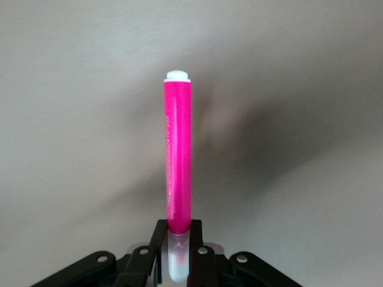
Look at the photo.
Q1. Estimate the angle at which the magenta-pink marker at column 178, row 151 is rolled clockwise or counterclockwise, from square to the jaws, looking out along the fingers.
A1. CW by 2°

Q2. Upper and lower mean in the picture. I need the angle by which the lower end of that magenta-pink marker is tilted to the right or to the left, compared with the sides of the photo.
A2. 0°

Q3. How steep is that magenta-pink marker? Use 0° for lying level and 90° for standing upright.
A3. 6°

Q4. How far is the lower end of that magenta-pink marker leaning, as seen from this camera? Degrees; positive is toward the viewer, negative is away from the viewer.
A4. -17

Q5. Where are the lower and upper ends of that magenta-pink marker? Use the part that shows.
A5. column 179, row 234 and column 178, row 70

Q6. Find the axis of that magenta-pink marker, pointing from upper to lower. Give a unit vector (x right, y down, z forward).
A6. x=-0.01, y=0.97, z=0.22

